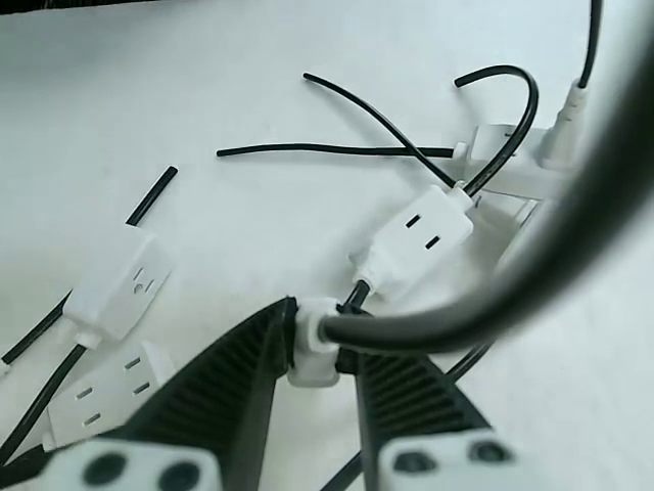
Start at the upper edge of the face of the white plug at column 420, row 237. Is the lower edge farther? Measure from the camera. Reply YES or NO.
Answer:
NO
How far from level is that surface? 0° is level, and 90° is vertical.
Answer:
0°
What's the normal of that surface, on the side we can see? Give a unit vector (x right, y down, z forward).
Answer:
(-0.17, -0.45, -0.88)
